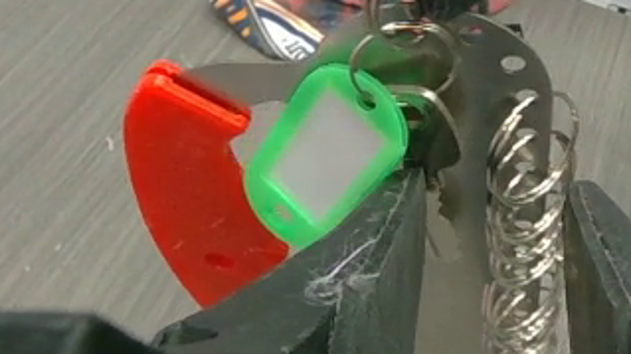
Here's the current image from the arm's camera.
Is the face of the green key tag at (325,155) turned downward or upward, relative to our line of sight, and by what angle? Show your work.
Normal (right, down, forward): (-0.42, 0.47, -0.78)
Result: Downward by 29 degrees.
